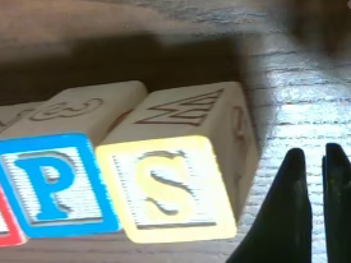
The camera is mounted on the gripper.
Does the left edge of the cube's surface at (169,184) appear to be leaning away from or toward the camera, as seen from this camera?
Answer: away from the camera
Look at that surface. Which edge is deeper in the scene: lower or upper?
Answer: the lower edge
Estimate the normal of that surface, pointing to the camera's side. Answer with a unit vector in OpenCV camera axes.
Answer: [-0.36, 0.49, -0.79]
